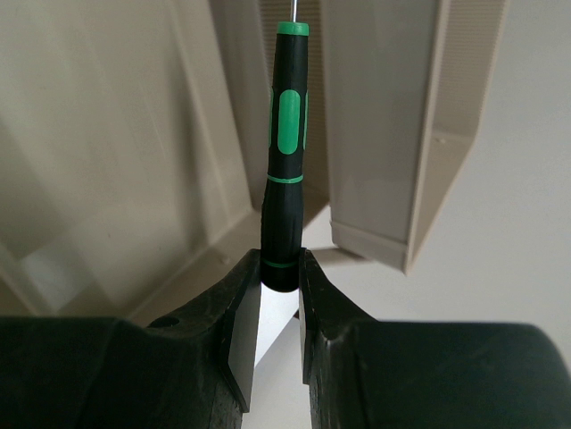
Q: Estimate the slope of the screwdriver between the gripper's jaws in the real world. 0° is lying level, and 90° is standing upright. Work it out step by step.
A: Ends: lower 278,291; upper 295,0
Axis, upper to lower (right, down, forward): [-0.06, 0.94, 0.34]
Up: [0.82, 0.27, -0.50]
Result: 2°
